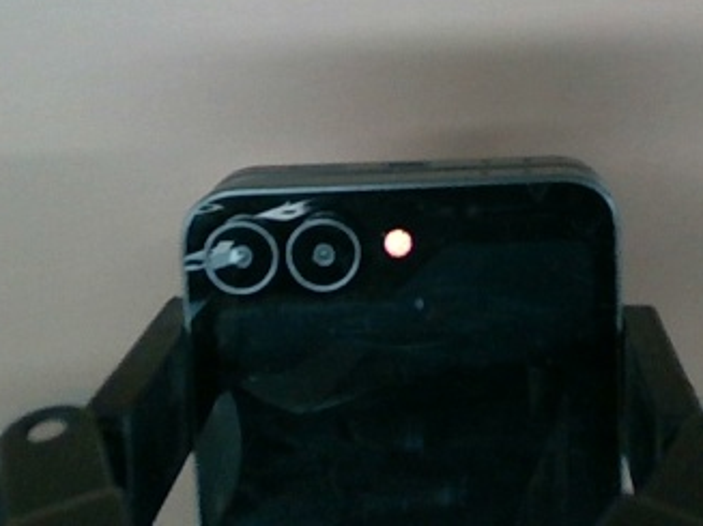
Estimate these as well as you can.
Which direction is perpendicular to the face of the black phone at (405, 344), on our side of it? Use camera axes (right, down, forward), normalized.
(-0.07, 0.32, -0.95)
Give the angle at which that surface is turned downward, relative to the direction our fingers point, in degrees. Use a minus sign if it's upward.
-3
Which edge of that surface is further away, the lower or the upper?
Lower.
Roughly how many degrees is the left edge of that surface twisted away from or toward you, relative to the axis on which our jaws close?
3 degrees toward.
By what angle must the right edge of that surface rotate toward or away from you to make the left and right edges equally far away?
Turn it 1 degree away from me.
